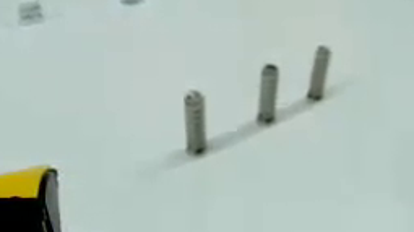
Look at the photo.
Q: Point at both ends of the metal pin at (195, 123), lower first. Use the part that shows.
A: (197, 154) and (193, 91)
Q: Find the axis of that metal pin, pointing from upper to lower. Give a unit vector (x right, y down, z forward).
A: x=0.01, y=0.76, z=0.65
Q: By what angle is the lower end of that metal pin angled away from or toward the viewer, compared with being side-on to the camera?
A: 42° away from the viewer.
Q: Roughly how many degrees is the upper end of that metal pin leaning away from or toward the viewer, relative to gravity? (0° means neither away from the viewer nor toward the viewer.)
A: 0°.
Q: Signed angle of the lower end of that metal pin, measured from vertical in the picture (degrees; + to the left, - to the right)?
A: -3
